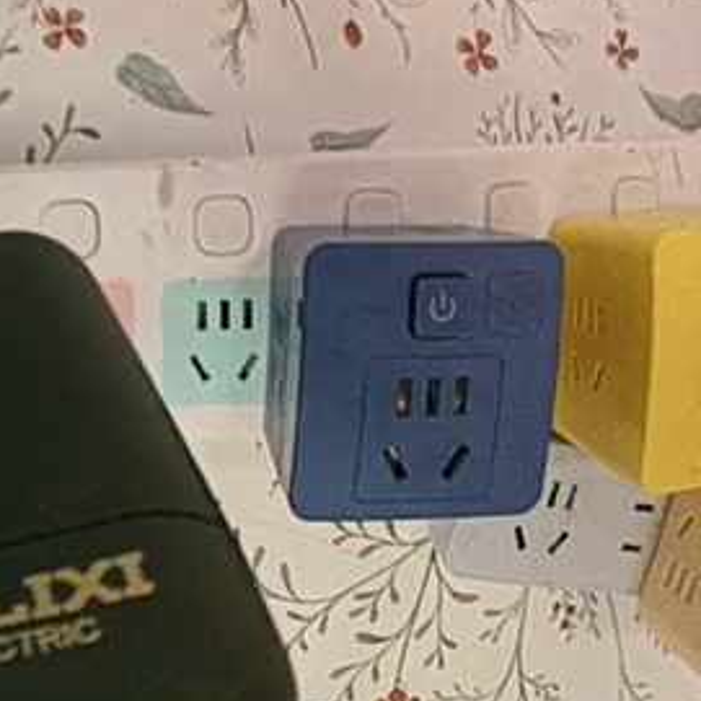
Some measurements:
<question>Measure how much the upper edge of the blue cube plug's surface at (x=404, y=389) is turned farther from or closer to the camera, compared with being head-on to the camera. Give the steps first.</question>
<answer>Normal (right, down, forward): [0.19, 0.18, -0.97]
Result: 13 degrees closer</answer>
